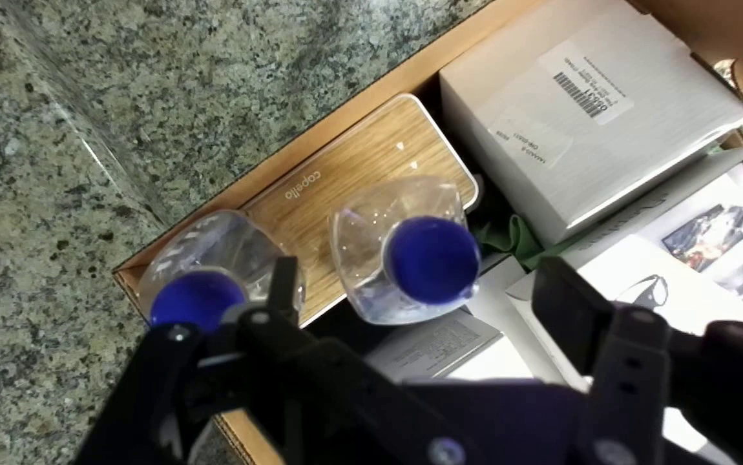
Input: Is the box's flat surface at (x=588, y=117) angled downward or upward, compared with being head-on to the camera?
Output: Up.
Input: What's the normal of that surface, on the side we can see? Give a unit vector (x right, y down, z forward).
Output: x=-0.17, y=-0.25, z=-0.95
